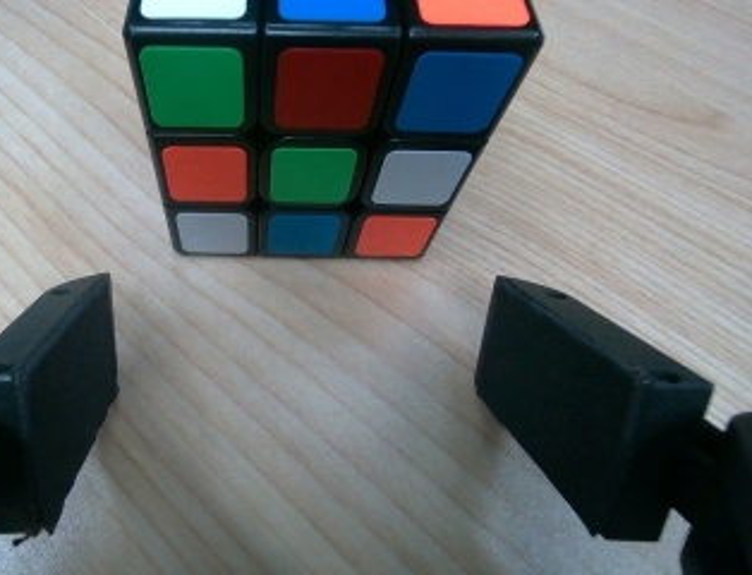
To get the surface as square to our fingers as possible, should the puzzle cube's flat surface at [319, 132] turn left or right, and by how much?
Turn it 1° right

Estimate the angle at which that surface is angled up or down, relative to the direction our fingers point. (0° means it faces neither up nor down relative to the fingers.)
43° down

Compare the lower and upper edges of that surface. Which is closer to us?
The upper edge

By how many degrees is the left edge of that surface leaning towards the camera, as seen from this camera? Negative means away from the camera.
5

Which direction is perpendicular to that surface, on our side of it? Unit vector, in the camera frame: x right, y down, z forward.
x=0.10, y=0.87, z=-0.48

